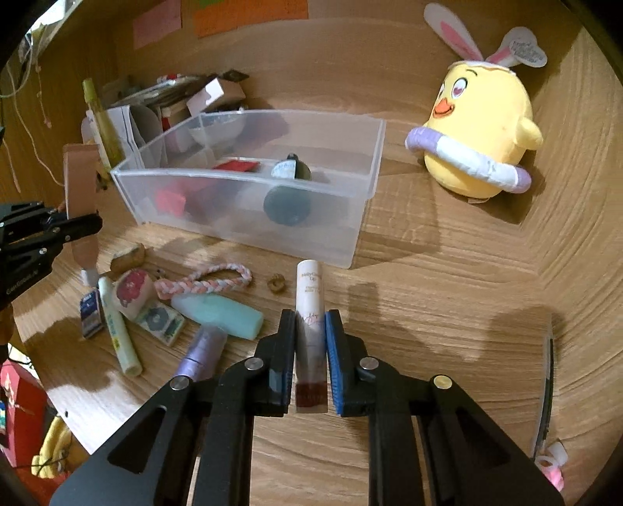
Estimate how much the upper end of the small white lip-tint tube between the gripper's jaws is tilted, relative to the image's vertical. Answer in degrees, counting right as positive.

-1

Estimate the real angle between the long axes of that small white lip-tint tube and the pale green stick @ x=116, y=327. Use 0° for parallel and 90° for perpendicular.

45 degrees

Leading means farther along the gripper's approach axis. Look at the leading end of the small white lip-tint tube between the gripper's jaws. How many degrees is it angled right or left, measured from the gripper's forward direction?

1 degree left

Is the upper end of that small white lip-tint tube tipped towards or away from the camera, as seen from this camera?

Away

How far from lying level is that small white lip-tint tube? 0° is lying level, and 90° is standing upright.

1 degree

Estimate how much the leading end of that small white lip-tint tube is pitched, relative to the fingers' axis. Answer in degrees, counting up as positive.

35

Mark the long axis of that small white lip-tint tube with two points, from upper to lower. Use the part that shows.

x=308, y=259 and x=311, y=413

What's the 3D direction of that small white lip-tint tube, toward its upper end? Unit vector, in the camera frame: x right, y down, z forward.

(-0.03, -0.75, 0.66)

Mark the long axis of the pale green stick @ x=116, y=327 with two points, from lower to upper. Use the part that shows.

x=135, y=376 and x=102, y=276

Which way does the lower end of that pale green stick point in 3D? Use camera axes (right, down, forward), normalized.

(0.72, 0.52, -0.45)

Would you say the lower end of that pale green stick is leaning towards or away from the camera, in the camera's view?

Towards

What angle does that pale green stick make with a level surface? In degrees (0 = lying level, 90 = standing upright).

1 degree

